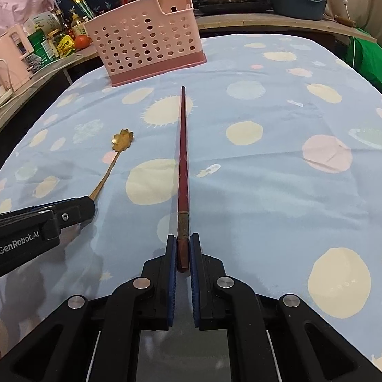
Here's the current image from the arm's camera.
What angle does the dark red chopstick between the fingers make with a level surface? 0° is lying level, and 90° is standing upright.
2°.

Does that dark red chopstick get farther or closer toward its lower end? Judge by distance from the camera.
Closer.

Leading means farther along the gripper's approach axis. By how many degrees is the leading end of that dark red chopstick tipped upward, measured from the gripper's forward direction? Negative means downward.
35

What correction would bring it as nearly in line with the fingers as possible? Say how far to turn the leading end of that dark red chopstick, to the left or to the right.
0°.

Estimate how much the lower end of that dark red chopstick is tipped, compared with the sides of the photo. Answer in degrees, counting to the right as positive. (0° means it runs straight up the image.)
0

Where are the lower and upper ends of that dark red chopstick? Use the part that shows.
[183, 272] and [183, 86]

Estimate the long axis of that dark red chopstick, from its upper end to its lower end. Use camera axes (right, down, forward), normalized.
(0.02, 0.77, -0.63)

